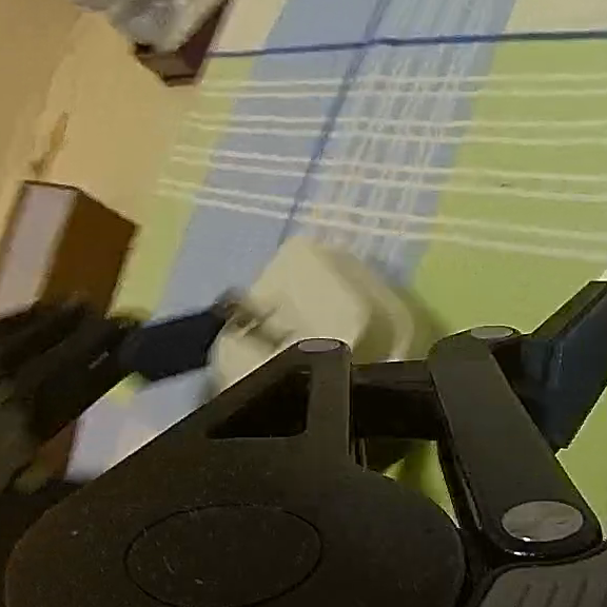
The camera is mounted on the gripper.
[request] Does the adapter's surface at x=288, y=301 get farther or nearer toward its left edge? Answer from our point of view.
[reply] Farther
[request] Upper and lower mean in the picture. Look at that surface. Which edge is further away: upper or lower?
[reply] Upper
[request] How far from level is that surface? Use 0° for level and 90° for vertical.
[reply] 5 degrees
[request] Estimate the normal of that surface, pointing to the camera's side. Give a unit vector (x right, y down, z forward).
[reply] x=-0.67, y=-0.36, z=-0.65
